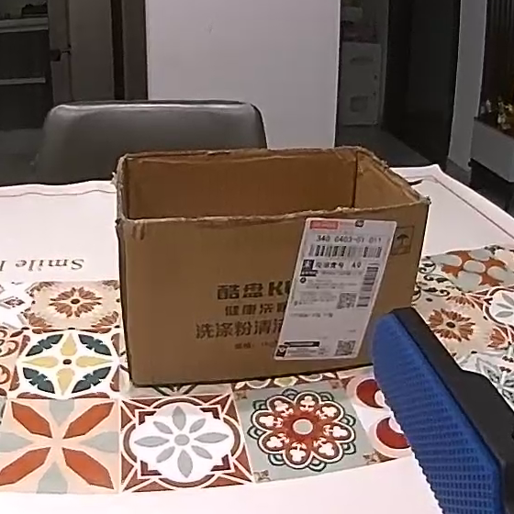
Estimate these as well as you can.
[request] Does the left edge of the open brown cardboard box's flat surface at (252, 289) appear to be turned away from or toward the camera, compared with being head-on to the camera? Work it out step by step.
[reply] Normal (right, down, forward): (0.20, 0.48, -0.85)
Result: toward
